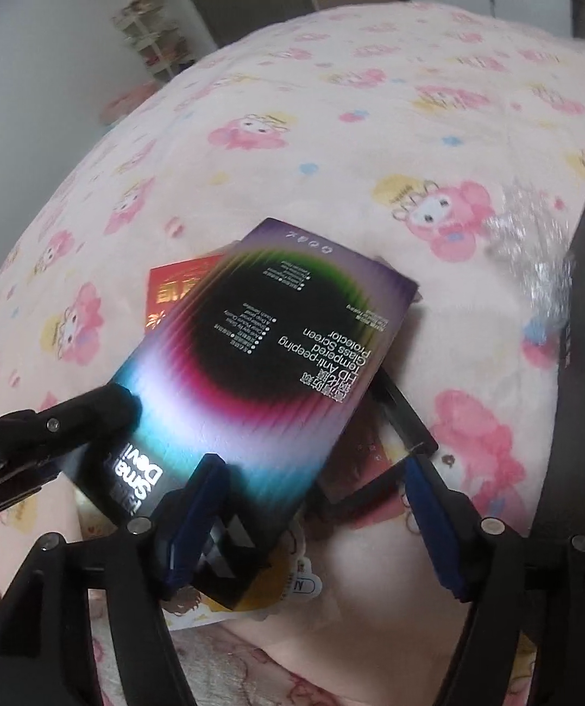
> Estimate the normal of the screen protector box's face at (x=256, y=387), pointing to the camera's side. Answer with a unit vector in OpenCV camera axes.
(0.00, -0.47, -0.88)
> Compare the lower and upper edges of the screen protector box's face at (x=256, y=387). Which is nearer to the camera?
lower
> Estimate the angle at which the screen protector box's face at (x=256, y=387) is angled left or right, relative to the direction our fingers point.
right by 4 deg
